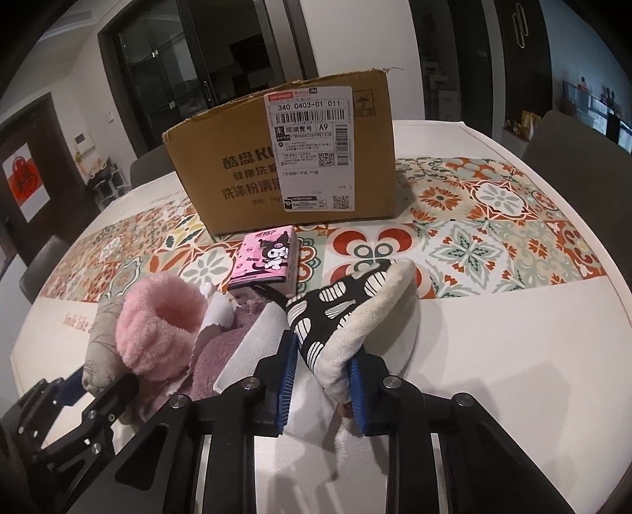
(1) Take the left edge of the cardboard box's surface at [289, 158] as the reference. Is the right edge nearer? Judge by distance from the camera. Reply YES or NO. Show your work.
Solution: Normal (right, down, forward): x=-0.12, y=0.70, z=-0.70
Result: YES
